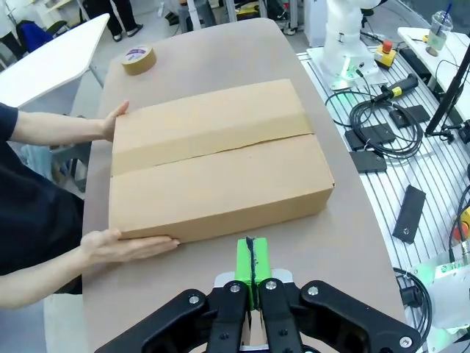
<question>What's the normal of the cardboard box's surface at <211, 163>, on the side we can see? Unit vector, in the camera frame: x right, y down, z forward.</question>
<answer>[-0.12, -0.47, -0.87]</answer>
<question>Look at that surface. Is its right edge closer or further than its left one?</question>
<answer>Closer</answer>
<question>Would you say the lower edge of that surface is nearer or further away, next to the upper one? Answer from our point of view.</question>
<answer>Nearer</answer>
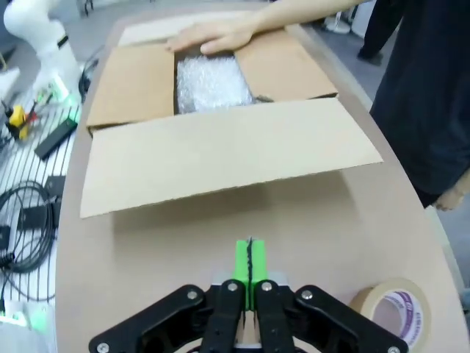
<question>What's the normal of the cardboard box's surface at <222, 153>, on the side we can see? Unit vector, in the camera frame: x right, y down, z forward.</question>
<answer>[-0.01, -0.63, -0.78]</answer>
